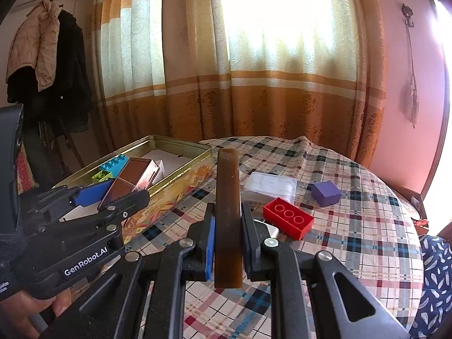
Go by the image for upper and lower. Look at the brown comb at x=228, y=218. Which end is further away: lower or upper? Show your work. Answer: Ends: upper x=228, y=148; lower x=228, y=288
Axis, lower to upper (right, down, forward): (0.00, -0.83, 0.55)
Result: the upper end
